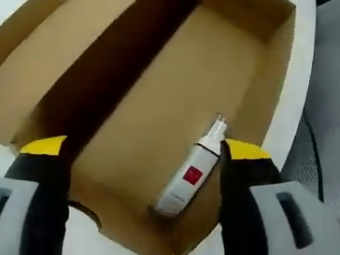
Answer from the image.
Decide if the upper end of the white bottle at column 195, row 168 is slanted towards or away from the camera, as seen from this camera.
away
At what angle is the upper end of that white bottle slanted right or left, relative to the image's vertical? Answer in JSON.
{"direction": "right", "degrees": 34}
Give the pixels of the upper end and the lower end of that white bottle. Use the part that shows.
column 225, row 118 and column 161, row 214
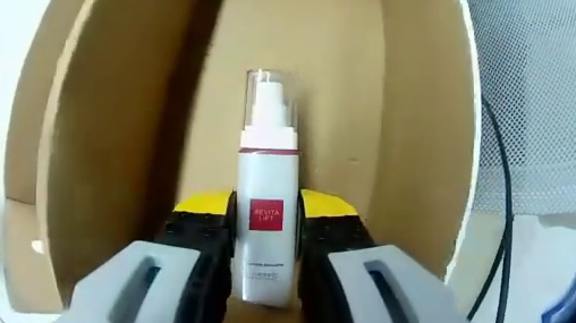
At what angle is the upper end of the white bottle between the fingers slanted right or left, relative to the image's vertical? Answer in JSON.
{"direction": "right", "degrees": 1}
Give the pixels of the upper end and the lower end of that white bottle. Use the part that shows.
column 268, row 69 and column 265, row 306
